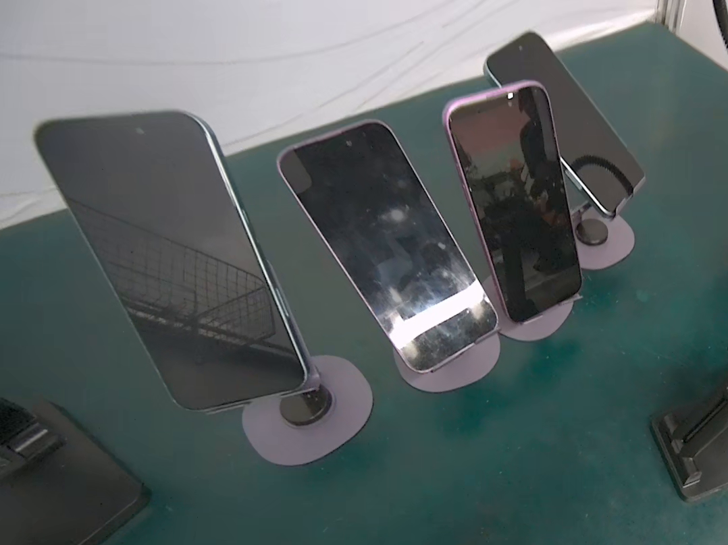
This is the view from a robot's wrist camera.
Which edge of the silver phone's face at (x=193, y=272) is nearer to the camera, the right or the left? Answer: Right.
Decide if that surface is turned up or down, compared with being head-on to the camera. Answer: Down.
